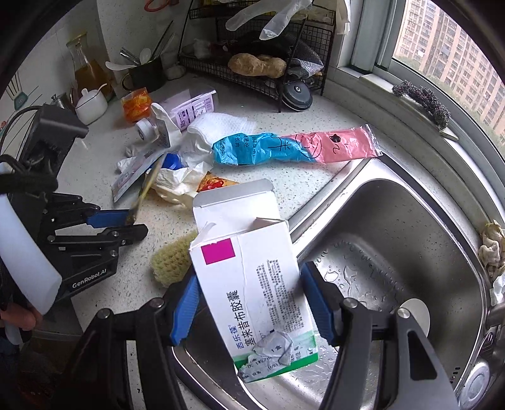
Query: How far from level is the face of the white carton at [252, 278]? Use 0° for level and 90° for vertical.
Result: 28°
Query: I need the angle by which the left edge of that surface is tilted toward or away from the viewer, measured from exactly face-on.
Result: 8° toward
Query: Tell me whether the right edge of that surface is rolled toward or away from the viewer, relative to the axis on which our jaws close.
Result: away
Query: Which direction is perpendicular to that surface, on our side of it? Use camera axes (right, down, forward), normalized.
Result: x=0.14, y=-0.08, z=-0.99
